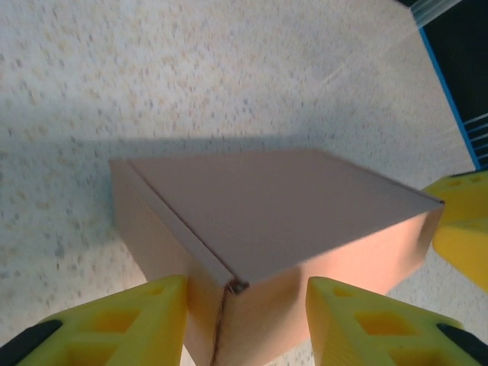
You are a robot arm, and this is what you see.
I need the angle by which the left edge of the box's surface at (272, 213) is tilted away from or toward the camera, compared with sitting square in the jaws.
toward by 9 degrees
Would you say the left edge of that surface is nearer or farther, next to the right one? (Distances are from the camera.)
nearer
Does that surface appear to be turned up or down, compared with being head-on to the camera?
up
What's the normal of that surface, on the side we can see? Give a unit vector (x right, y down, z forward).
[0.16, -0.91, -0.39]
